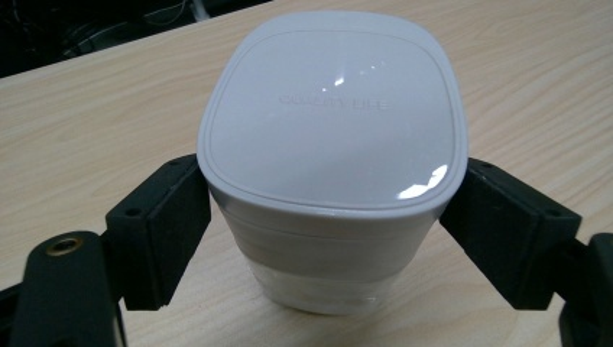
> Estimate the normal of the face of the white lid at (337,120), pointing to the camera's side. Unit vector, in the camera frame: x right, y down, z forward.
x=-0.04, y=-0.48, z=-0.88
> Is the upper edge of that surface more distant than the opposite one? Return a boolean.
True
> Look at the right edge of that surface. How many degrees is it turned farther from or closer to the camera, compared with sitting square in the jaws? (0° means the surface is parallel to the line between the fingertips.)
Closer by 2°
